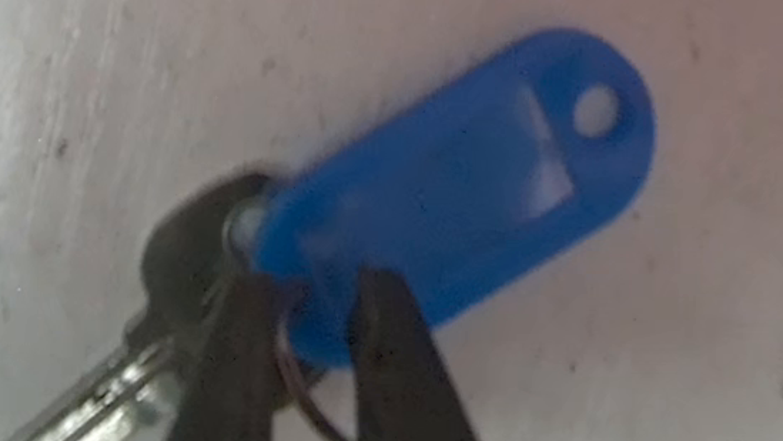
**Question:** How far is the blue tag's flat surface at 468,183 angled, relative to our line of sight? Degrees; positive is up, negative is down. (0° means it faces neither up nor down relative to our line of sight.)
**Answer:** -20

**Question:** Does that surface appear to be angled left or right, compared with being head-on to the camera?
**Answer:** Right

